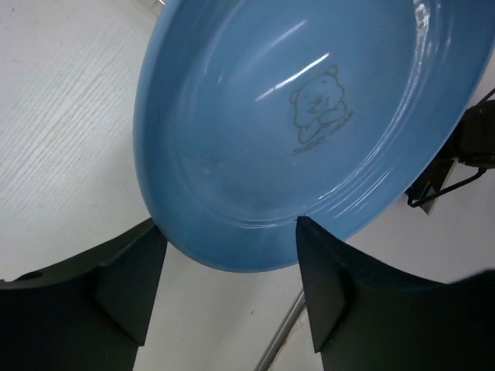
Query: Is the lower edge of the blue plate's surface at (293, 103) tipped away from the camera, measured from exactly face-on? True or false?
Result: True
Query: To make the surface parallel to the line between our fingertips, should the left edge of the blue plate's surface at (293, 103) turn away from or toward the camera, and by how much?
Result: Turn it away from the camera by 28 deg
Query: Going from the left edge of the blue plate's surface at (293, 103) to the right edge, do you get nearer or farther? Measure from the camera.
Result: Farther
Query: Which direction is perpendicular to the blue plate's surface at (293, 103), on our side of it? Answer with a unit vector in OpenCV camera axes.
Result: [0.48, 0.53, -0.70]
